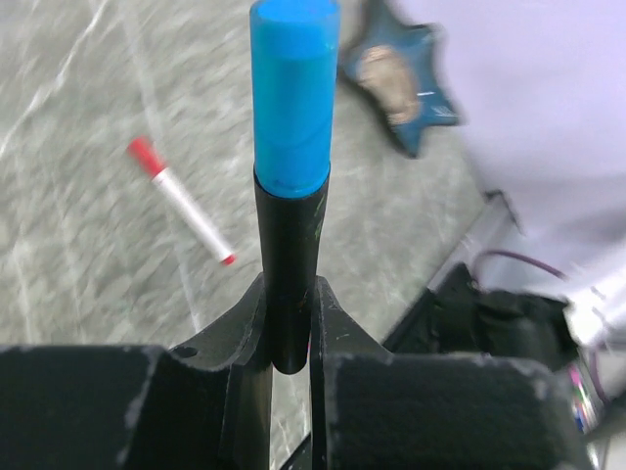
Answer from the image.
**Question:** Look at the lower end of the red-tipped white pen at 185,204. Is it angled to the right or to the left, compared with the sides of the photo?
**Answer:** Right.

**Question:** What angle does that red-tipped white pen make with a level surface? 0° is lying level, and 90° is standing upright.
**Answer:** 0°.

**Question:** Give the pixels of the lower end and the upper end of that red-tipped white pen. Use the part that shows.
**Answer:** 232,262 and 133,141

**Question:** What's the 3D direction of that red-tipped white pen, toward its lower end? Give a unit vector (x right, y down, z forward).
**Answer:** [0.56, 0.78, 0.28]

